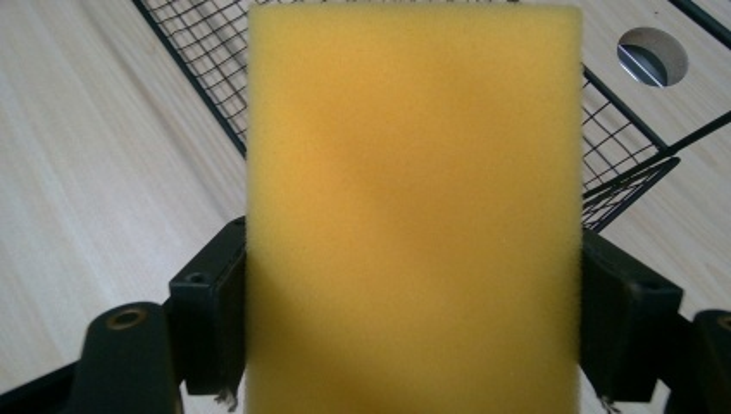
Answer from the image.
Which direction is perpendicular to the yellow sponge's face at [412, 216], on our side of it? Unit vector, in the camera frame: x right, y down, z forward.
(0.00, 0.05, -1.00)

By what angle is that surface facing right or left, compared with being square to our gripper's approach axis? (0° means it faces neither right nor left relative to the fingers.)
0°

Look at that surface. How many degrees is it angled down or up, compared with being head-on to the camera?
down by 5°

